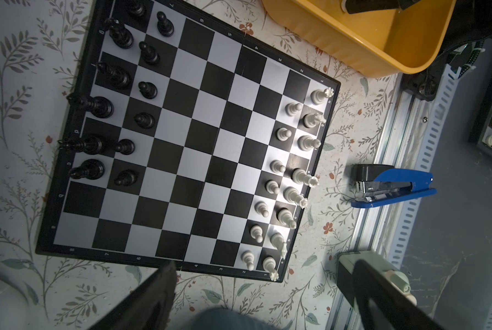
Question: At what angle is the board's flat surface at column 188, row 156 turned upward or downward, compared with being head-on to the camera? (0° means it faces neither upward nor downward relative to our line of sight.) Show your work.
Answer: Normal (right, down, forward): x=0.17, y=0.12, z=-0.98
Result: Down by 4°.

